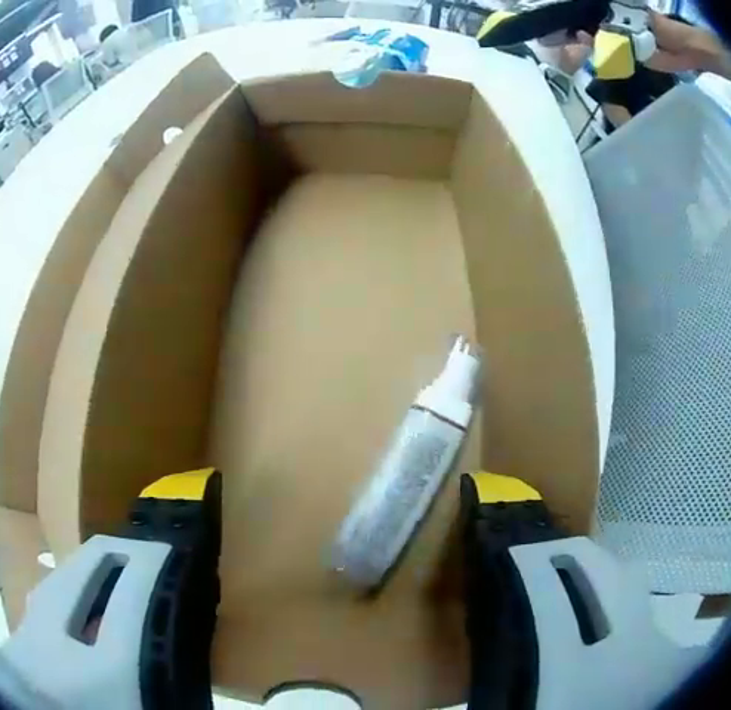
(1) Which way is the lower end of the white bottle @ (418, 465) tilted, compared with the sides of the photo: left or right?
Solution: left
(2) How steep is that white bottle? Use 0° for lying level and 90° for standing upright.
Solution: 0°
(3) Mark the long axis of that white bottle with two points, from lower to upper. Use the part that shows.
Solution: (351, 582) and (471, 339)
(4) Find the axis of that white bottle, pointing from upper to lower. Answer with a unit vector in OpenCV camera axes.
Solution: x=-0.44, y=0.84, z=-0.30
